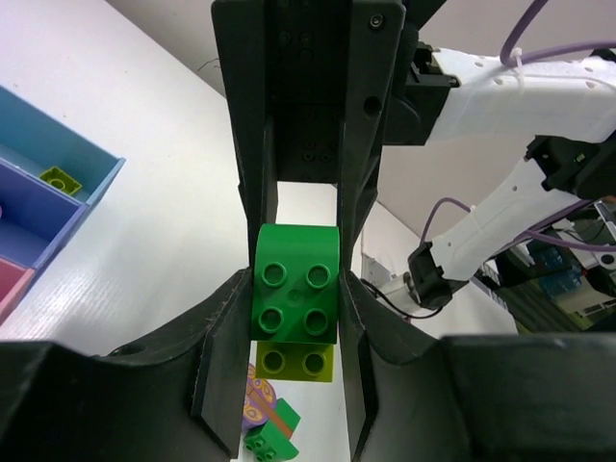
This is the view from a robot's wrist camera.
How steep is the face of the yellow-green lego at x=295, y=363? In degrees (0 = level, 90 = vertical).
50 degrees
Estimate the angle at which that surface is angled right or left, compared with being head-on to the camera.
5 degrees right
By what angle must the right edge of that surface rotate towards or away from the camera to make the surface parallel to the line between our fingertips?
turn it 7 degrees towards the camera
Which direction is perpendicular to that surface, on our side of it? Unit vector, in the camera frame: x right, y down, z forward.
(0.12, 0.00, -0.99)
